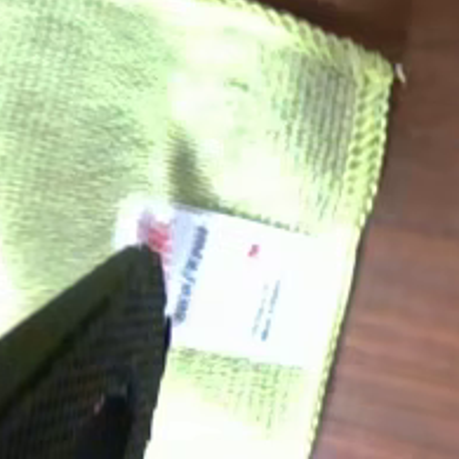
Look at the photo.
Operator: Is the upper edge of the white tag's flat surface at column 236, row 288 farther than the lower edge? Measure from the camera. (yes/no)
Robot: No
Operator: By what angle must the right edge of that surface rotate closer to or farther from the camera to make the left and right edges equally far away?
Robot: Turn it farther from the camera by 8°
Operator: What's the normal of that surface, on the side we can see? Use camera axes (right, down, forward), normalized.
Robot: [-0.13, 0.36, -0.92]
